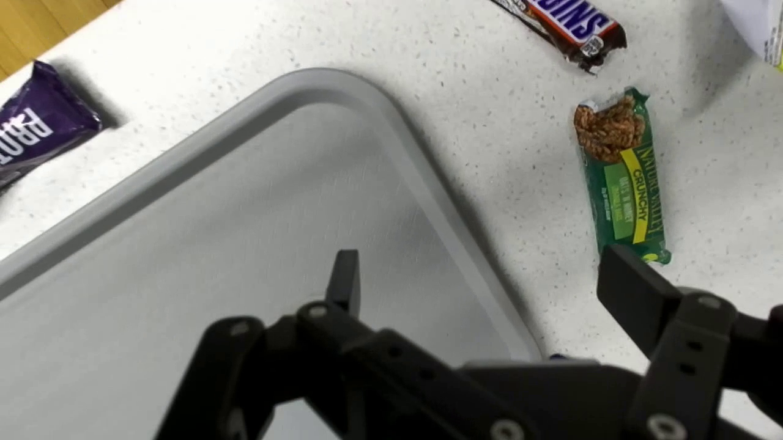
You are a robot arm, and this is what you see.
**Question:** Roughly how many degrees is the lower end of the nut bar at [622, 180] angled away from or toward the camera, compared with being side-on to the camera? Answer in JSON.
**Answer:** {"direction": "away", "degrees": 18}

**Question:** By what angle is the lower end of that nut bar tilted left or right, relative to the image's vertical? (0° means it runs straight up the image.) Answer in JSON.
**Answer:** {"direction": "right", "degrees": 9}

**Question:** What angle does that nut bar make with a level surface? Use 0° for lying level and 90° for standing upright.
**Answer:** 3 degrees.

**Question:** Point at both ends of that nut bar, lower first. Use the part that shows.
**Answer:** [636, 266] and [608, 93]

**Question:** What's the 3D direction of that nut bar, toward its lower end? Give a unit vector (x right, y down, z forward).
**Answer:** x=0.29, y=0.92, z=0.27

